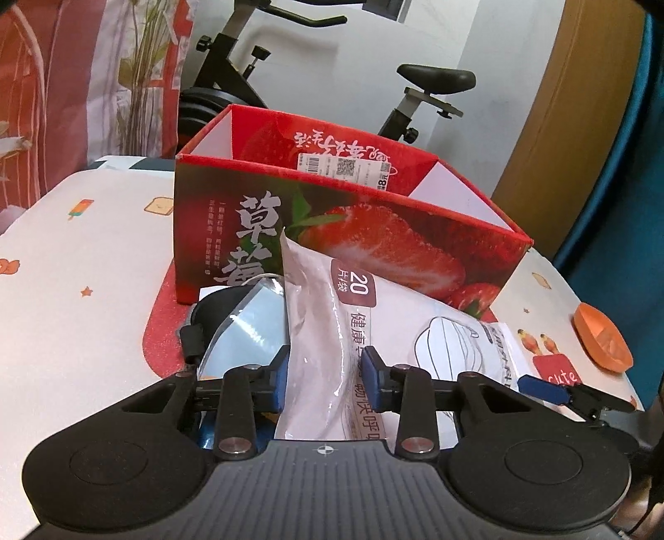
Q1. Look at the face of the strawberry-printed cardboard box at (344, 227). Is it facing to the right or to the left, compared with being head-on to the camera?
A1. to the right

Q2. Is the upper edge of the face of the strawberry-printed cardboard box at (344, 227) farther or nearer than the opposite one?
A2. nearer

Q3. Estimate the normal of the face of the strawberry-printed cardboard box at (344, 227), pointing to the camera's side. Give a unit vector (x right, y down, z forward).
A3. [0.13, 0.61, -0.78]

